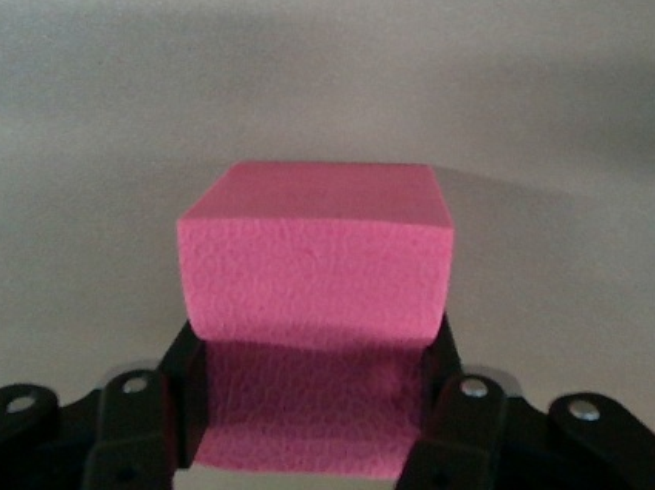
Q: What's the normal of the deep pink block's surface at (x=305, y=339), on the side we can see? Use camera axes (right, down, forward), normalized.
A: [-0.08, 0.38, -0.92]
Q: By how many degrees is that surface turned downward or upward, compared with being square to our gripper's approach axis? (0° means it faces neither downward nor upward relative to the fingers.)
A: down by 6°
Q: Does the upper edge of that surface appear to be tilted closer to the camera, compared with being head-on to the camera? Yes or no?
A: yes
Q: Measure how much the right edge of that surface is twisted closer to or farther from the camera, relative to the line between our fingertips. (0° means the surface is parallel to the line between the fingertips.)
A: closer by 2°
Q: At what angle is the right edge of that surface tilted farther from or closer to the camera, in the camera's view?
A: closer by 7°
